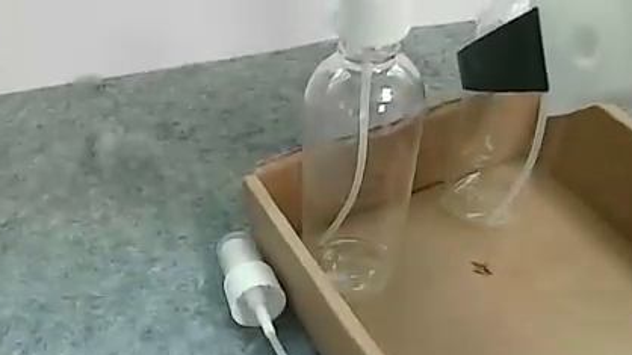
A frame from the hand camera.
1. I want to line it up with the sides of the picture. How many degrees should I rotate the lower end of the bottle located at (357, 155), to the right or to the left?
turn it 6 deg right
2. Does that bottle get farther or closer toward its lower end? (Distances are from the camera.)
farther
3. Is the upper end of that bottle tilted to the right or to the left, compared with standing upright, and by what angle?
1 deg right
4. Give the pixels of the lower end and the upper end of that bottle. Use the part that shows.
(342, 292) and (374, 0)
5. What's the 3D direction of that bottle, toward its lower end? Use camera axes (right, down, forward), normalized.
[-0.03, 0.82, 0.58]
